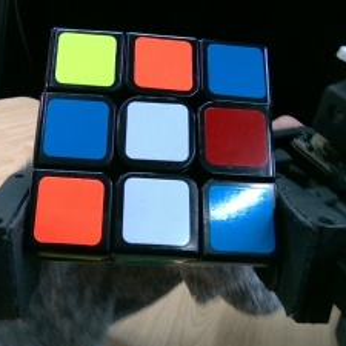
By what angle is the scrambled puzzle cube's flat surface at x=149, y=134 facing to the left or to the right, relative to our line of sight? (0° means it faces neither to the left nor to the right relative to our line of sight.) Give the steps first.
Normal (right, down, forward): (0.17, -0.24, -0.95)
Result: to the right by 6 degrees
